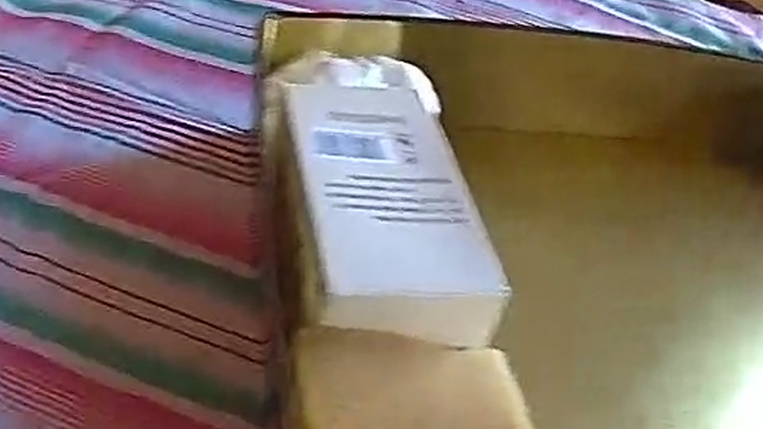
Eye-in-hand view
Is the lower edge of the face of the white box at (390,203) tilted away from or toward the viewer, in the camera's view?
toward
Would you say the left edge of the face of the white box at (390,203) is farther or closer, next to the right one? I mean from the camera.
closer
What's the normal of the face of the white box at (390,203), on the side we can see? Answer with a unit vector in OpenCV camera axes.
(0.21, -0.74, -0.64)
